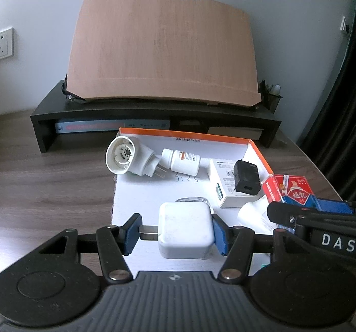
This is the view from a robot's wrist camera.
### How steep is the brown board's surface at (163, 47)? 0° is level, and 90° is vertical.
56°

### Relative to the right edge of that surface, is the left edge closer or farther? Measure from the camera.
Closer

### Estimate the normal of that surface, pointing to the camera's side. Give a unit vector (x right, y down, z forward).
x=0.30, y=0.12, z=-0.95

